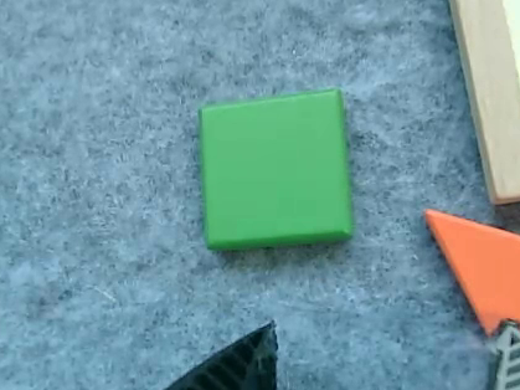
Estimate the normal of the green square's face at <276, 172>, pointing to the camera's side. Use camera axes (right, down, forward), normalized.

[-0.22, -0.20, -0.96]

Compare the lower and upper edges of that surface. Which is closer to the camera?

lower

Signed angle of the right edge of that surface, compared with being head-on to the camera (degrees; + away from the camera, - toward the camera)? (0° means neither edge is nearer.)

-11

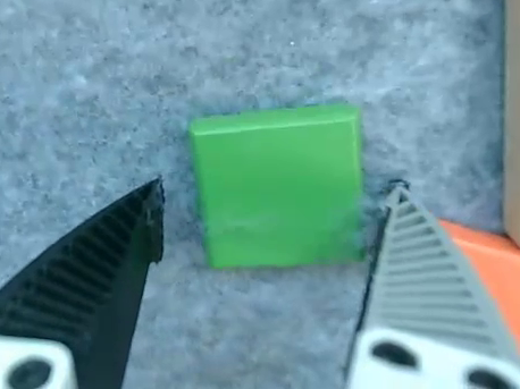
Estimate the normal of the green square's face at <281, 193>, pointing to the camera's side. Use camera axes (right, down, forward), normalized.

[0.03, 0.43, -0.90]

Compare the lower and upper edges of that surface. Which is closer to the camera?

upper

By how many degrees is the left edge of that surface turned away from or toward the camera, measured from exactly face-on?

4° toward

